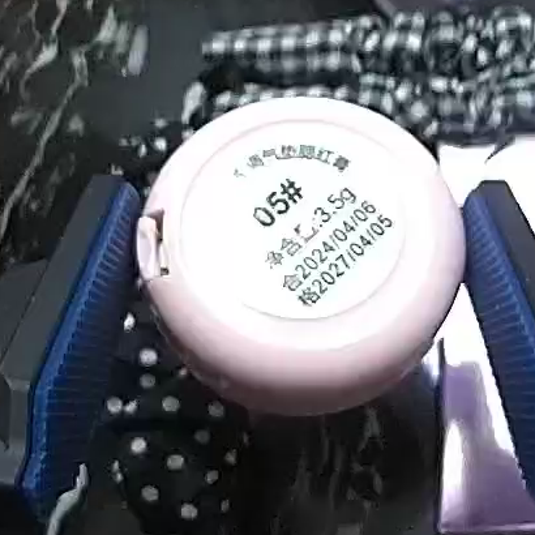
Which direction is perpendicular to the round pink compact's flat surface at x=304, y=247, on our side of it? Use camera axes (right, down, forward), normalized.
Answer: [-0.03, -0.34, -0.94]
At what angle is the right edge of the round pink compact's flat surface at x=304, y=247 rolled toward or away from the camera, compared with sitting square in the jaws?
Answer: 0°.
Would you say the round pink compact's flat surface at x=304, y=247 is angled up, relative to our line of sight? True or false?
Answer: True.
